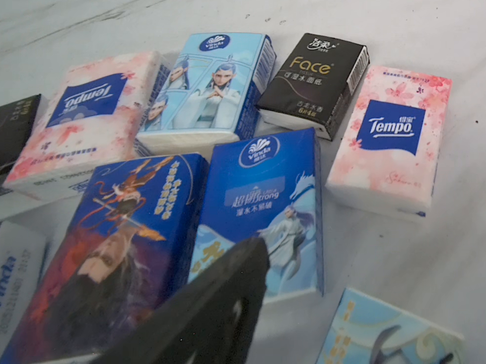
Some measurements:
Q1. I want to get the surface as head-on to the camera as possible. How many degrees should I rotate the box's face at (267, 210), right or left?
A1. Turn it right by 22 degrees.

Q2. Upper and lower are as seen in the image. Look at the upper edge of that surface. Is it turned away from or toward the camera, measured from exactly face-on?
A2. Away.

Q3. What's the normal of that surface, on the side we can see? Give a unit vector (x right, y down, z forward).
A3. [-0.38, -0.46, -0.80]

